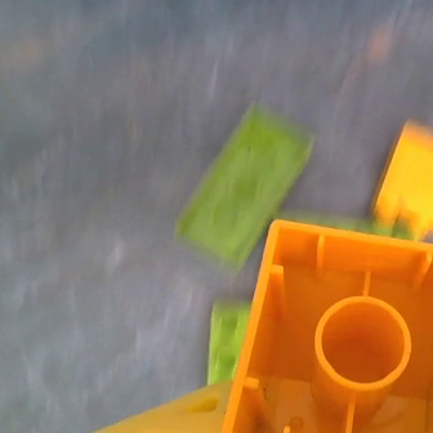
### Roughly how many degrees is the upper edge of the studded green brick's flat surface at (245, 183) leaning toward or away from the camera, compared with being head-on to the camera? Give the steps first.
Normal (right, down, forward): (-0.08, -0.07, -0.99)
Result: Away by 7°.

